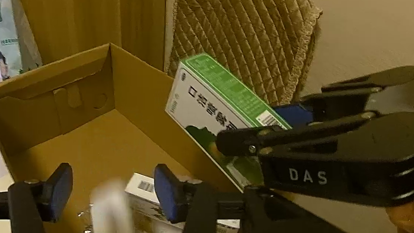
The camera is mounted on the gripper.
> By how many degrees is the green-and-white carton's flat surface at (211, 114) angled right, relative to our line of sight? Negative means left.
-41
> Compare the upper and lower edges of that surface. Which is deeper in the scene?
lower
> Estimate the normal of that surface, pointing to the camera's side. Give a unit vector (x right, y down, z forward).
x=-0.63, y=0.32, z=-0.71
